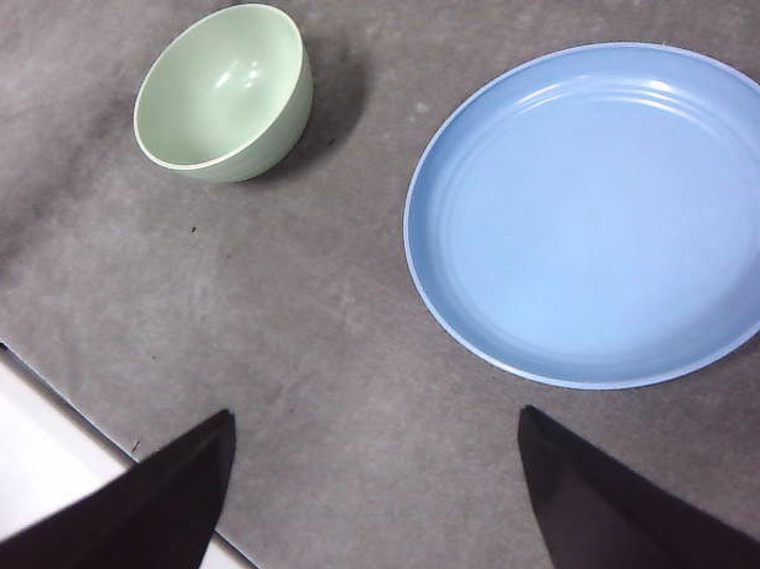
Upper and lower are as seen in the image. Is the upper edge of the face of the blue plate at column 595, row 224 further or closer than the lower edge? further
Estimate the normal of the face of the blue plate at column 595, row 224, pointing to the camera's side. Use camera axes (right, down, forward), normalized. (-0.34, -0.36, -0.87)
